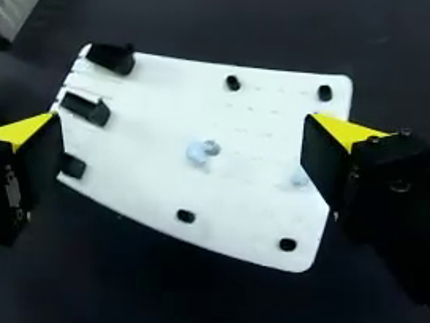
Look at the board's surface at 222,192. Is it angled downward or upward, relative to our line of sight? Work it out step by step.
Normal (right, down, forward): [-0.31, -0.25, -0.92]
Result: upward
